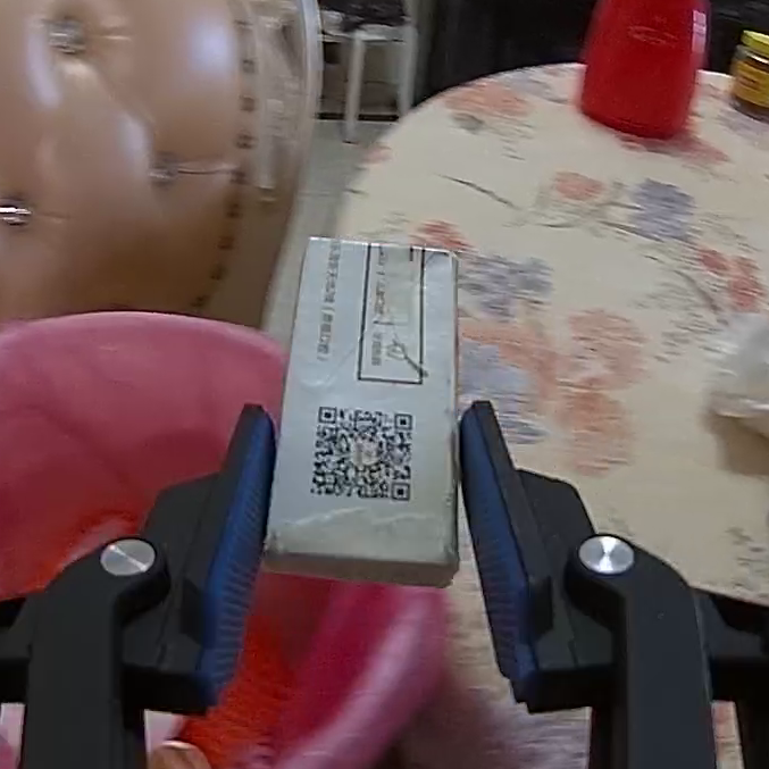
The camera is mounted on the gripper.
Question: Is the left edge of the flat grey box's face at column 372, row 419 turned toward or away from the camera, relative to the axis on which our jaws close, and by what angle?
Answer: 3 deg toward the camera

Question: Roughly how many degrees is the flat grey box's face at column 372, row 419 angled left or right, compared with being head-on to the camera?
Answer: 5 deg right

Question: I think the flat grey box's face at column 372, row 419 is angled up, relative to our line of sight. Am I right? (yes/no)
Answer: yes

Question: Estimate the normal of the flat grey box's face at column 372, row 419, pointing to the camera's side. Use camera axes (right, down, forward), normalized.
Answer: x=0.09, y=-0.48, z=-0.87

